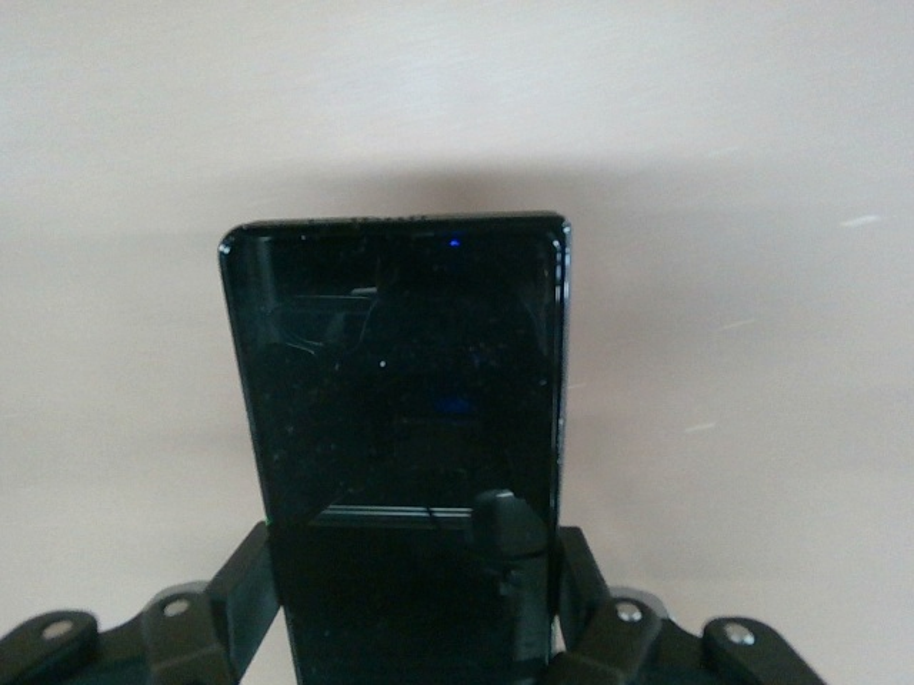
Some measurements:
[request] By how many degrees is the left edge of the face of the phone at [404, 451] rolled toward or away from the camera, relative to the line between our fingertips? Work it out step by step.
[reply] Normal (right, down, forward): [-0.04, 0.30, -0.95]
Line between the fingertips: [1.00, -0.01, 0.00]
Result: 3° away from the camera
